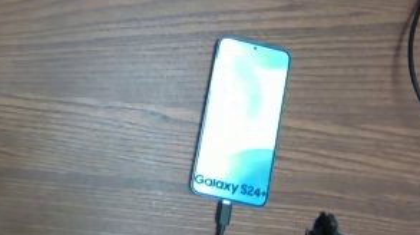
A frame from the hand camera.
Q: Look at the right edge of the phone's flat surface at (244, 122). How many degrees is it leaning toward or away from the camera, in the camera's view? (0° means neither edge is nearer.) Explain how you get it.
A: Normal (right, down, forward): (0.28, -0.07, -0.96)
Result: 20° away
